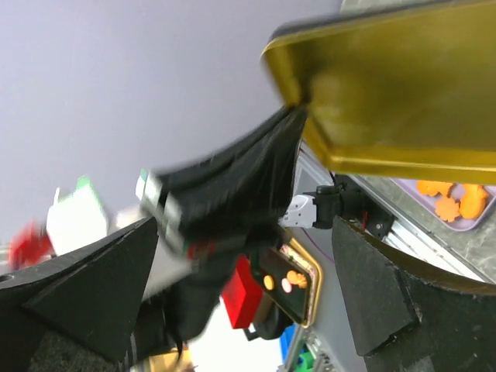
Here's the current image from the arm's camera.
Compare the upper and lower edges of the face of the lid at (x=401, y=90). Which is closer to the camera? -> The upper edge
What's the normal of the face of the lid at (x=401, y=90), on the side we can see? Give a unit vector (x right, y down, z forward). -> x=-0.28, y=0.92, z=-0.29
